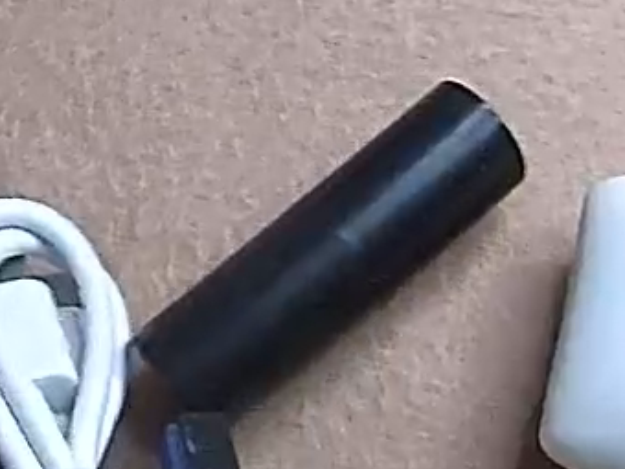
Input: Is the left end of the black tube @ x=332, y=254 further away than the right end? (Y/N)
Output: N
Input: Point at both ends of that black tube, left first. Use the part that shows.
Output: x=166, y=393 and x=494, y=111
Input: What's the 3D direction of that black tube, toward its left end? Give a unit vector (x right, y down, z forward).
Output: (-0.75, 0.63, -0.20)
